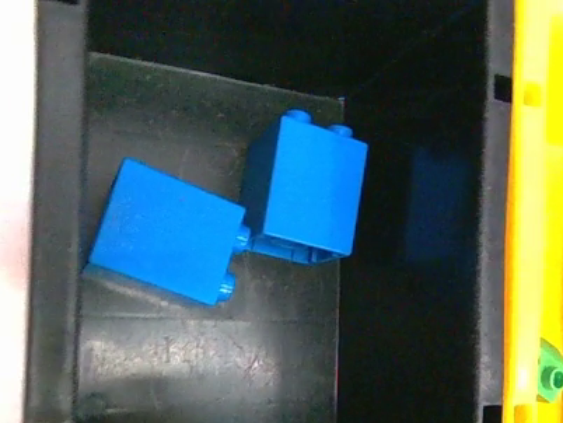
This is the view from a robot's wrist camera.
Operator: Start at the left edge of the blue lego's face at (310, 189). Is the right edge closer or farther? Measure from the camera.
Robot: Farther
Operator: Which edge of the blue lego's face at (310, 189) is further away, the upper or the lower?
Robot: The upper edge
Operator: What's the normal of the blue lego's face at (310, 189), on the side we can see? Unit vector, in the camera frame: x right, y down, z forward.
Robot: (0.37, -0.18, -0.91)
